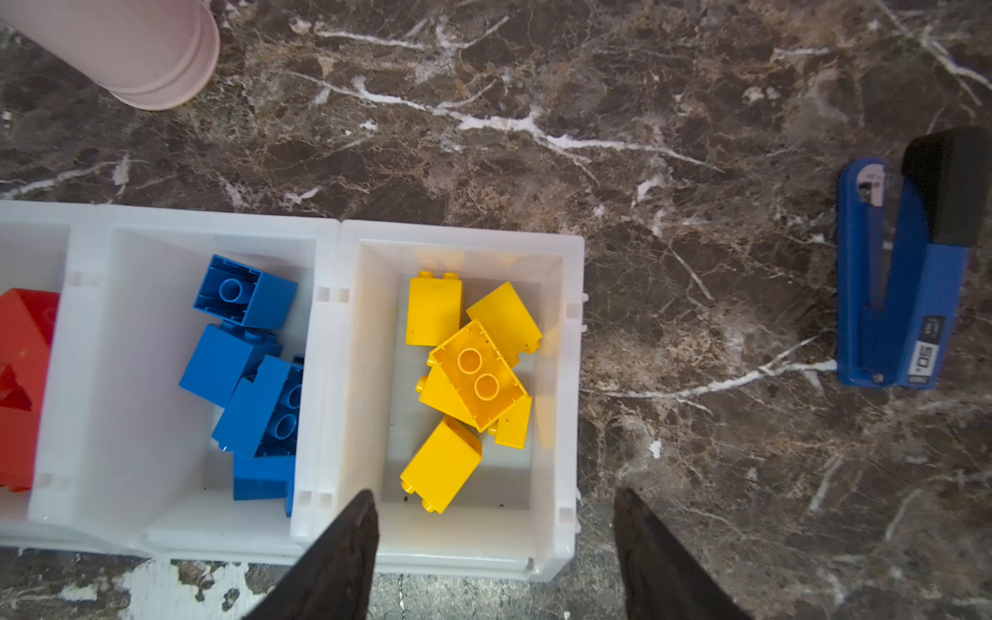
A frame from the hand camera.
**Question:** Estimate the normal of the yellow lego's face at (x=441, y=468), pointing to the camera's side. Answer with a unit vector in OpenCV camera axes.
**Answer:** [0.01, -0.08, -1.00]

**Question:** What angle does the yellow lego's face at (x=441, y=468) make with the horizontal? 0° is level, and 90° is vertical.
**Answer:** 0°.

